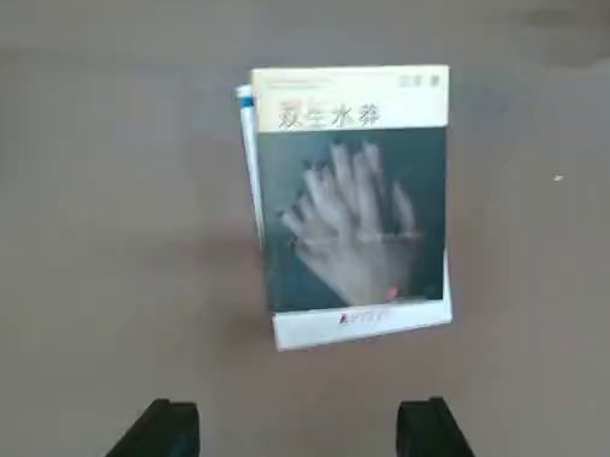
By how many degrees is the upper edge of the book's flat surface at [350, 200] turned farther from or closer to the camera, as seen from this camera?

Closer to the camera by 5 deg

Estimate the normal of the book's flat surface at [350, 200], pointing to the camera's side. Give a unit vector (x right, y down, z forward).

x=0.06, y=0.15, z=-0.99

